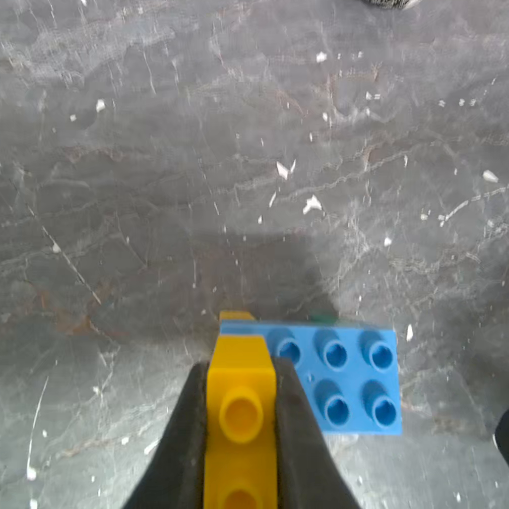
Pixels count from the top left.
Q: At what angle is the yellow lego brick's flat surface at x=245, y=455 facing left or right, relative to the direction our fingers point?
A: 6 degrees right.
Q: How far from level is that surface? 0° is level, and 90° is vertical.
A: 1 degree.
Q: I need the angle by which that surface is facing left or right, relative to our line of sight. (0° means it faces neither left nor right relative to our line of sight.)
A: 5 degrees right.
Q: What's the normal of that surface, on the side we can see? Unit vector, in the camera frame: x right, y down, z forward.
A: x=0.11, y=-0.09, z=-0.99
